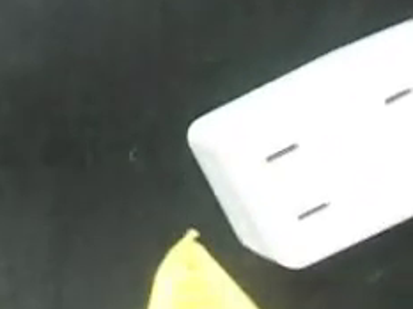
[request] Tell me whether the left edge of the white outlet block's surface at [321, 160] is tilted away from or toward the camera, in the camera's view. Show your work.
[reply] Normal (right, down, forward): x=0.19, y=0.02, z=-0.98
Result: Toward
